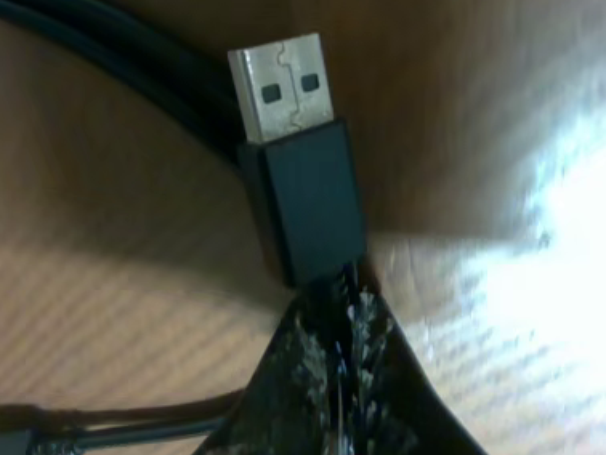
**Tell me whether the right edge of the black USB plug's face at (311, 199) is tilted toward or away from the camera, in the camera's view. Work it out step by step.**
Normal (right, down, forward): [0.39, 0.23, -0.89]
Result: Away from the camera.

